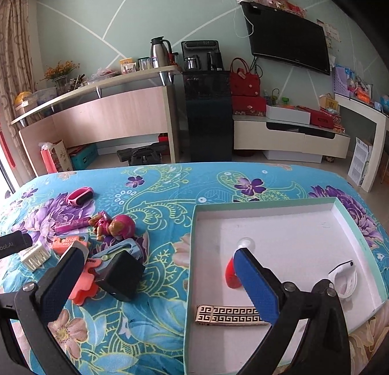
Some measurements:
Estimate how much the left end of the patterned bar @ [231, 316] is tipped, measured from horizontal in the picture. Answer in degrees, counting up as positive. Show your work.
Ends: left [195, 313]; right [266, 315]
Result: 1
